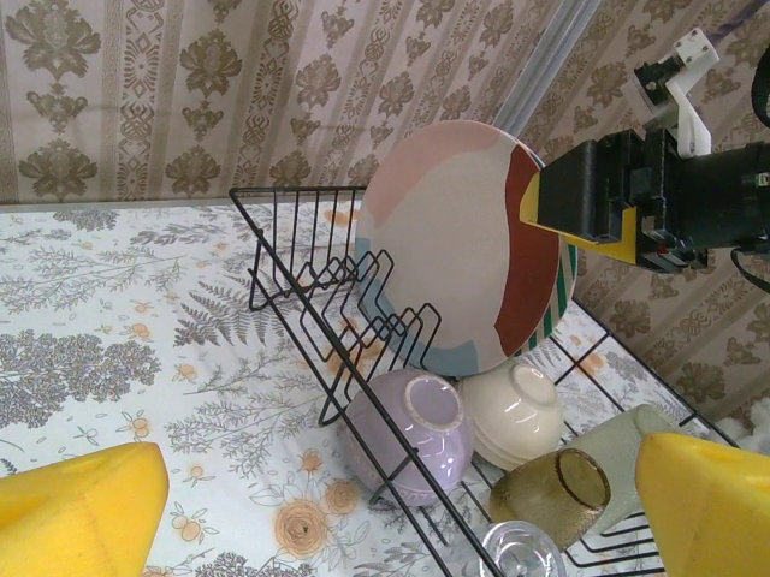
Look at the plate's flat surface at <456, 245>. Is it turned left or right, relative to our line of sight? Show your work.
Normal (right, down, forward): [-0.69, 0.04, -0.73]
Result: left

